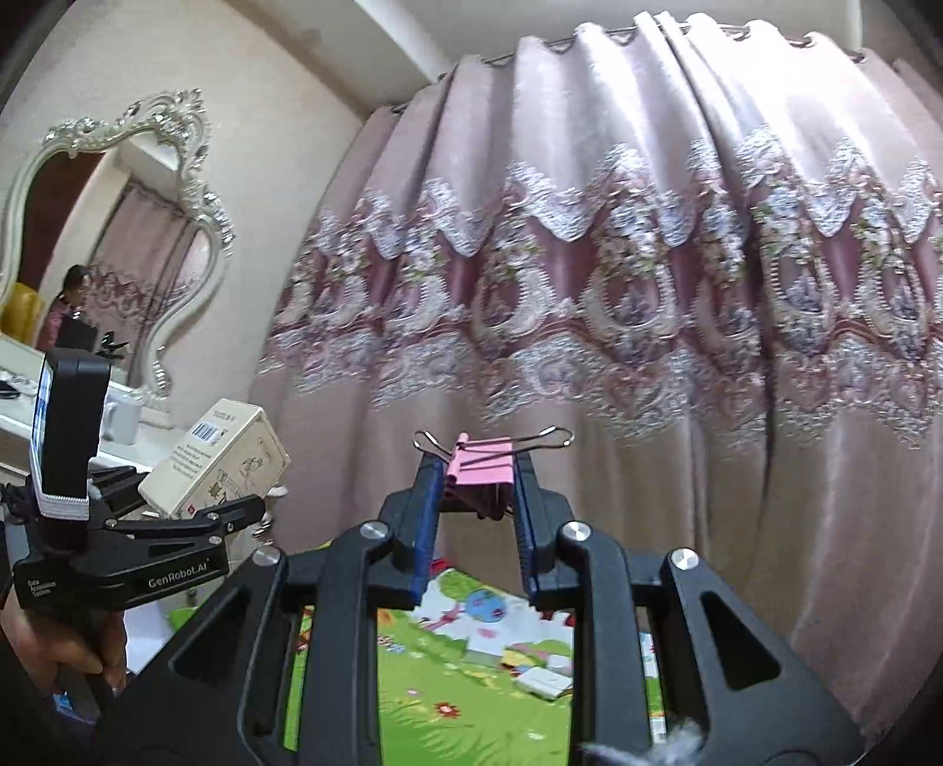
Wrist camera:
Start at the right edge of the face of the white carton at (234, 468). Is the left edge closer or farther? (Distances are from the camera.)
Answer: closer
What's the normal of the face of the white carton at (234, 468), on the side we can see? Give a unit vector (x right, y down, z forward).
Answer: (0.96, 0.05, -0.28)
